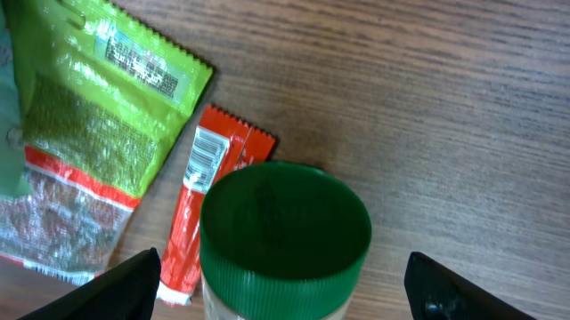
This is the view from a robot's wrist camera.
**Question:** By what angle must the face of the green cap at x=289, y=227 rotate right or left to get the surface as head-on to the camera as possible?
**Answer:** Turn it 7° left.

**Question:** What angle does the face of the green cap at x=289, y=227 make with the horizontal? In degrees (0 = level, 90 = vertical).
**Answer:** 88°.

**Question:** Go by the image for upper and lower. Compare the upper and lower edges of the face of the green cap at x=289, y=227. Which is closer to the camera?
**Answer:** Lower.

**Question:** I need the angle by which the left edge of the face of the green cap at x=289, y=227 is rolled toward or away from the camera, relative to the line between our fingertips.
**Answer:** 4° toward.

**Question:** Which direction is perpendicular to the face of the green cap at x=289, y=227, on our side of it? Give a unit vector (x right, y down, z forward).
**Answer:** x=0.08, y=-0.83, z=-0.56

